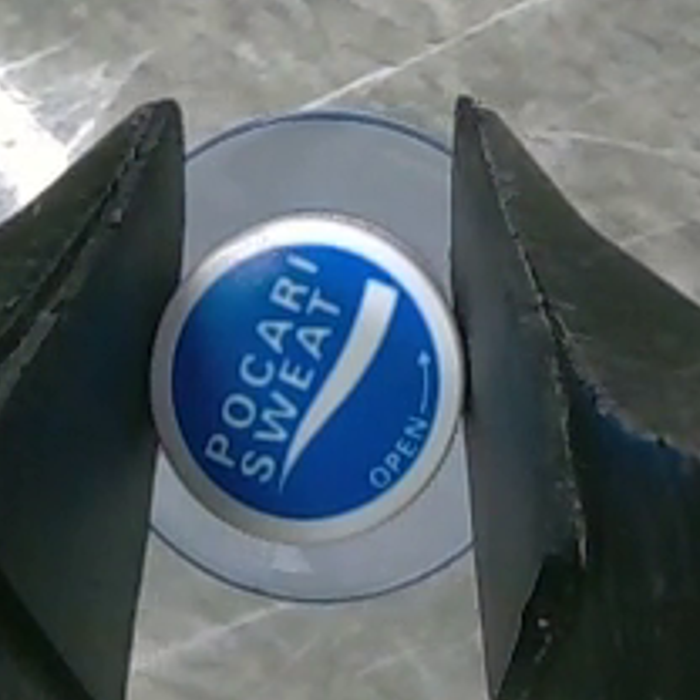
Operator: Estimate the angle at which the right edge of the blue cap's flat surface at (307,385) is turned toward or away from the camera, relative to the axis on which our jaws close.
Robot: 0°.
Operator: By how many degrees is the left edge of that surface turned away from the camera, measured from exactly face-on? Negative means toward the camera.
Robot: 2
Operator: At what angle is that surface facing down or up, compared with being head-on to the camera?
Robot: 4° down.
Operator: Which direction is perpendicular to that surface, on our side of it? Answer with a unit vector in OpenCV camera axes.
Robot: (-0.01, 0.04, -1.00)
